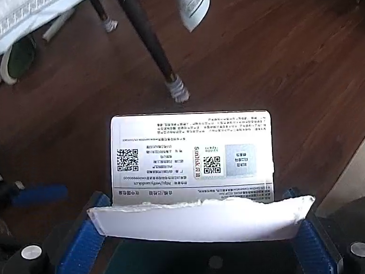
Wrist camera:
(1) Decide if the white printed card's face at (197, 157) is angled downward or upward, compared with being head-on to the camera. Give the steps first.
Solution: Normal (right, down, forward): x=-0.07, y=-0.24, z=-0.97
Result: up
